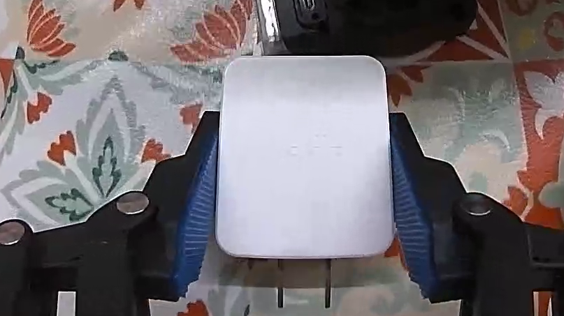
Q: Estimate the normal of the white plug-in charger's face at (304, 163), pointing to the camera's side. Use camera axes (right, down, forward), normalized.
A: (-0.04, -0.11, -0.99)
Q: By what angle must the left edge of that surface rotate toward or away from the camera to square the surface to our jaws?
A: 0°
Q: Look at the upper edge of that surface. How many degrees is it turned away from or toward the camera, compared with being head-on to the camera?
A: 6° away from the camera
